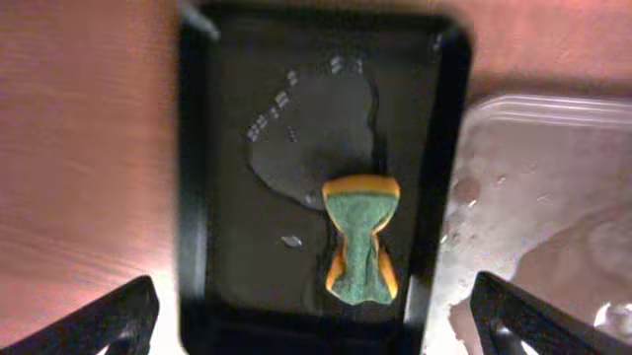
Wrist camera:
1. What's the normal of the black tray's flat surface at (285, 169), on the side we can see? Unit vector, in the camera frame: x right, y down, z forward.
[-0.09, 0.20, -0.98]
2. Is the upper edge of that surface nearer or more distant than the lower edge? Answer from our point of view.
nearer
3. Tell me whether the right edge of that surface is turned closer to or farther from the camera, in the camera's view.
closer
